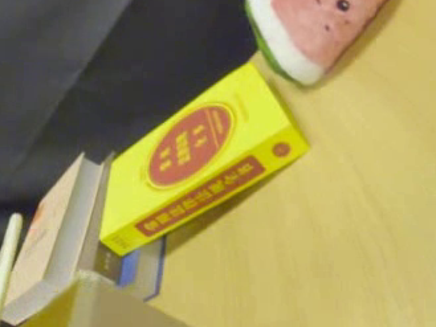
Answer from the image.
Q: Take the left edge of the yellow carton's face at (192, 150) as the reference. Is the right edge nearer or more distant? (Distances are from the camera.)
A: nearer
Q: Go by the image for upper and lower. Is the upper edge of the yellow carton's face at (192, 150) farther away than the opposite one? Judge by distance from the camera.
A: yes
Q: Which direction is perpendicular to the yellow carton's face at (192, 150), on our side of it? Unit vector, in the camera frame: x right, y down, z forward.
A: x=-0.59, y=-0.60, z=-0.55
